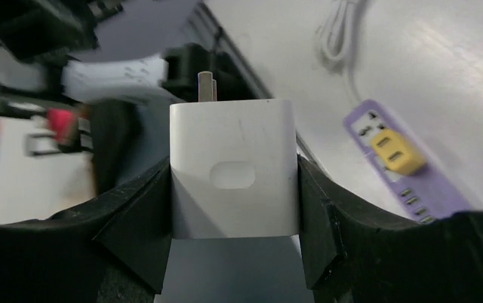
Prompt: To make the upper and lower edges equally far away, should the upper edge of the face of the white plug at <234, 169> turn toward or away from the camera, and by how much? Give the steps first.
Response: Normal (right, down, forward): x=-0.08, y=-0.07, z=-0.99
Result: 0 degrees

